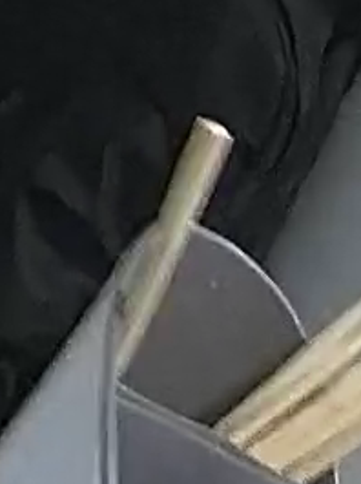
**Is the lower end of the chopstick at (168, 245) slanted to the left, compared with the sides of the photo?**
yes

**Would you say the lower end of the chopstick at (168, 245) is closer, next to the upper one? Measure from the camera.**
no

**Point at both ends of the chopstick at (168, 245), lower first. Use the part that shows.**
(115, 366) and (214, 122)

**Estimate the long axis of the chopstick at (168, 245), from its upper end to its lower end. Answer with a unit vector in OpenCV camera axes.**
(-0.42, 0.85, 0.34)

